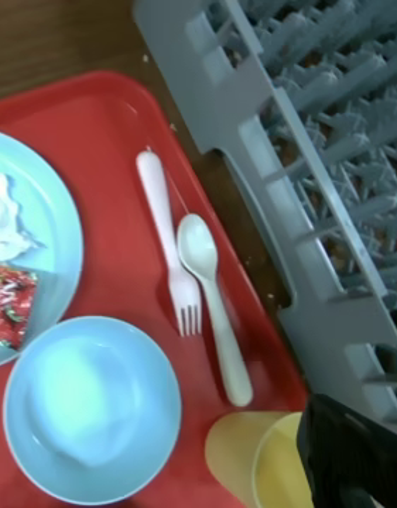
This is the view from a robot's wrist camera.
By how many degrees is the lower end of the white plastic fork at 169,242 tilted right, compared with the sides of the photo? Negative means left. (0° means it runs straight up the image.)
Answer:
15
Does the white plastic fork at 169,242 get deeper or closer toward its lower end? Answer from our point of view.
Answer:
closer
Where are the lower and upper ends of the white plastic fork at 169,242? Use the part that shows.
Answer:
194,334 and 145,151
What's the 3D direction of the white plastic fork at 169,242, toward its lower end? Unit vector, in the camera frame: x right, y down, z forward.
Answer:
(0.26, 0.96, -0.12)
